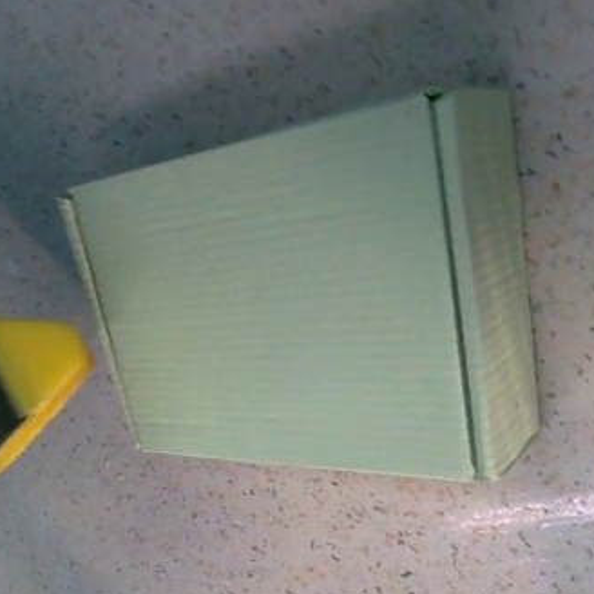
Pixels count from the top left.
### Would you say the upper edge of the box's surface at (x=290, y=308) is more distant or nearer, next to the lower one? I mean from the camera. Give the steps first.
Normal (right, down, forward): x=-0.58, y=0.22, z=-0.79
Result: Nearer.

